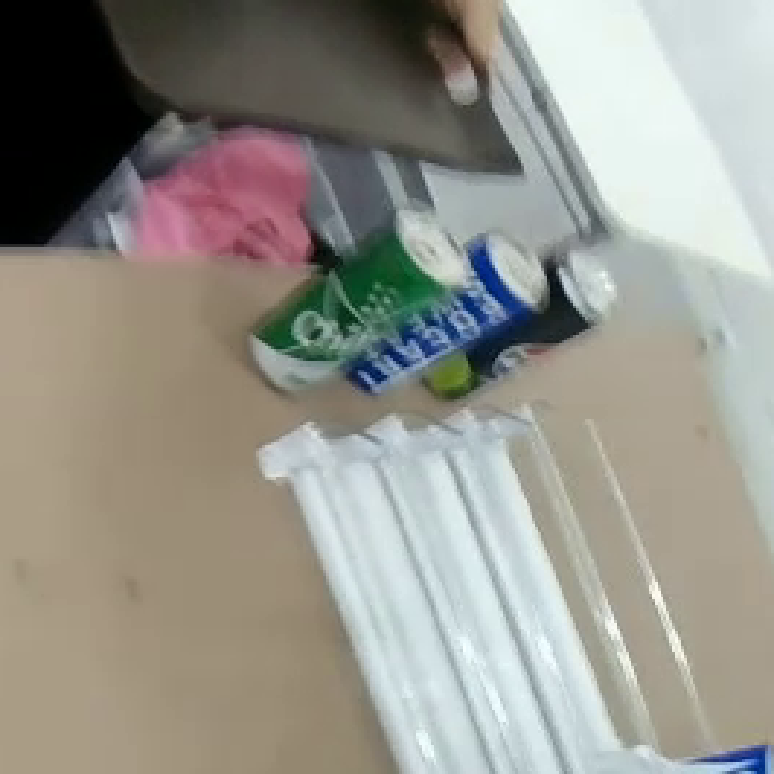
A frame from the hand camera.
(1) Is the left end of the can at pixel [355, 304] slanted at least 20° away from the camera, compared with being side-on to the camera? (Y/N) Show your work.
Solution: Ends: left [262, 374]; right [449, 236]
Axis, right to left (right, down, forward): (-0.68, 0.45, 0.58)
Result: Y
